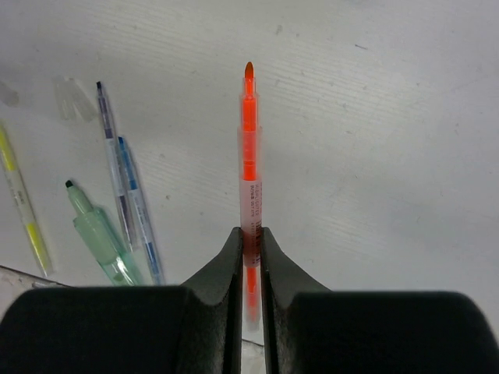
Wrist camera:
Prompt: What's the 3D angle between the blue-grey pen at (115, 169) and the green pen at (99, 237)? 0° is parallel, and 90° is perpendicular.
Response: 20 degrees

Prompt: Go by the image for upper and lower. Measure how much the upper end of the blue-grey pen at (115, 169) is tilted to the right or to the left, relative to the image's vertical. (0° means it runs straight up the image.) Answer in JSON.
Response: {"direction": "left", "degrees": 10}

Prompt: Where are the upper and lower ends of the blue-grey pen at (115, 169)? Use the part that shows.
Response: (100, 82) and (130, 250)

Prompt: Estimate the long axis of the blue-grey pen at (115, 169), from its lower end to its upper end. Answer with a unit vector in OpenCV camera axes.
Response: (-0.09, -0.98, -0.19)

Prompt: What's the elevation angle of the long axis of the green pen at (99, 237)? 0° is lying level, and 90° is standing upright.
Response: 0 degrees

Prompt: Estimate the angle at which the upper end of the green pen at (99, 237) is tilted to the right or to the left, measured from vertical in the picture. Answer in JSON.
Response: {"direction": "left", "degrees": 31}

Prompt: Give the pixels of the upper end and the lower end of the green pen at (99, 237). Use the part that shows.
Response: (66, 181) and (131, 290)

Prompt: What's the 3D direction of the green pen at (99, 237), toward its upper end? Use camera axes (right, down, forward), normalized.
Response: (-0.43, -0.89, -0.15)

